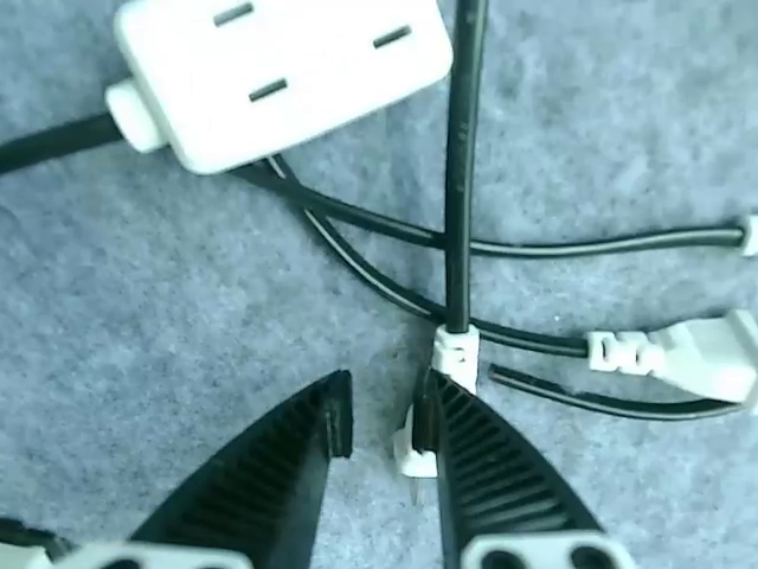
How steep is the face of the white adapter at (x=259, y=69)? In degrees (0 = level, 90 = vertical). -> 6°.
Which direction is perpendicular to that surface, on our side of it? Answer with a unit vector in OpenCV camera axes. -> x=0.07, y=0.30, z=-0.95
